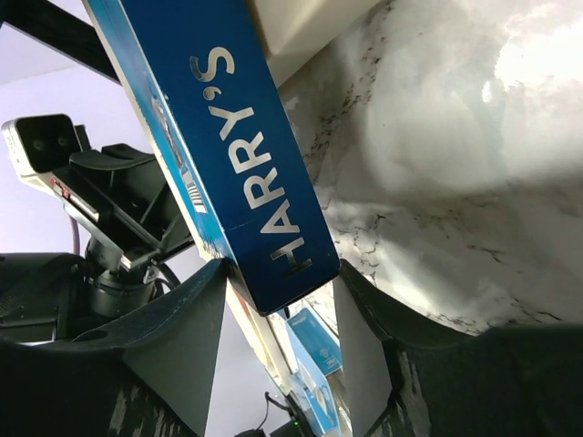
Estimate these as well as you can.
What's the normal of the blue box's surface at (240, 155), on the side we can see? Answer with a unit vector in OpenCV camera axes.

x=0.34, y=0.14, z=-0.93

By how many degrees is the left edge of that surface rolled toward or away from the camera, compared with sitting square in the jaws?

Toward the camera by 20°.

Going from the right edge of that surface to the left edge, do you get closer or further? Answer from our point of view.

Closer.

